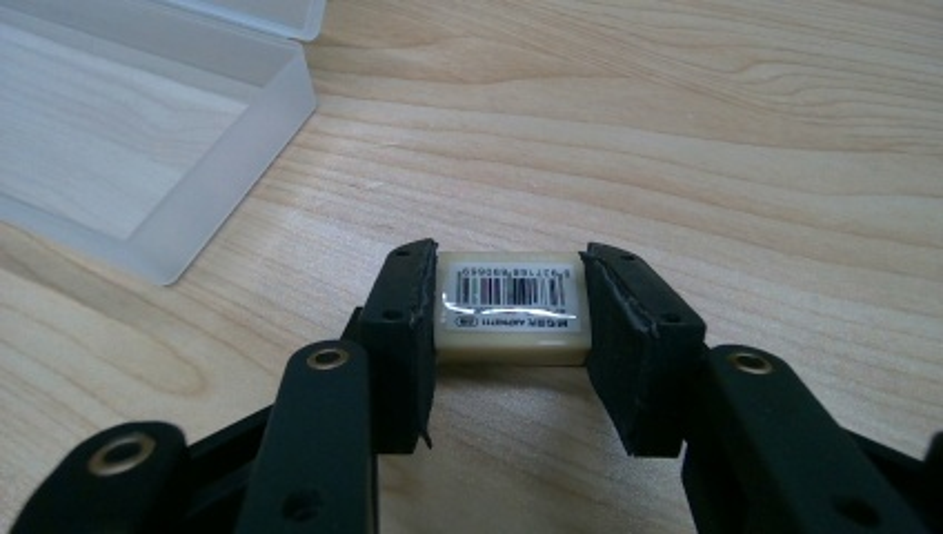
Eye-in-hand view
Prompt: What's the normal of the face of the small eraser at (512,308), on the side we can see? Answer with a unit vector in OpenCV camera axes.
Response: (0.01, -0.59, -0.81)

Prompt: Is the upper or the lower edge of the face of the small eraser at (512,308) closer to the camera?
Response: lower

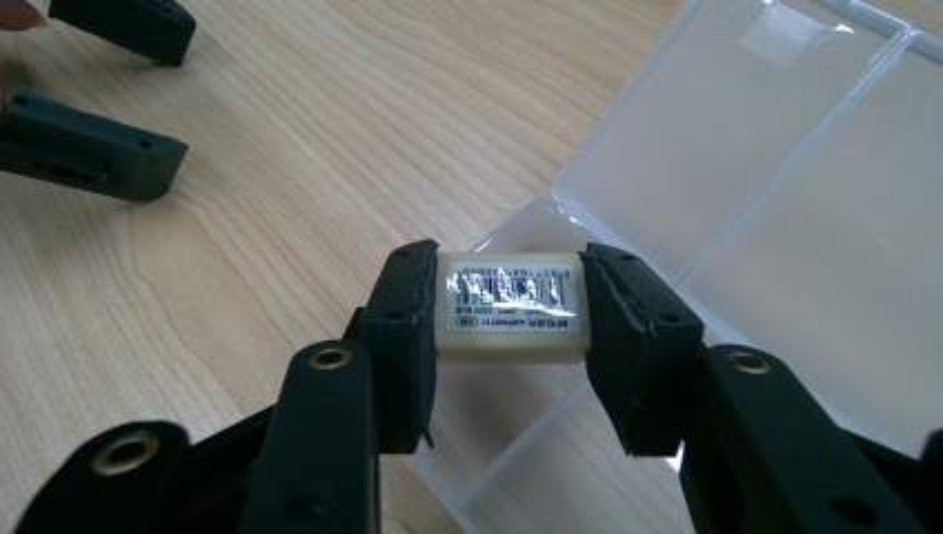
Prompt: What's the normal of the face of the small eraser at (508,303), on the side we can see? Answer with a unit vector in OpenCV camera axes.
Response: (0.00, -0.50, -0.86)

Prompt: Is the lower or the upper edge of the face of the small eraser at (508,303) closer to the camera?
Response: lower

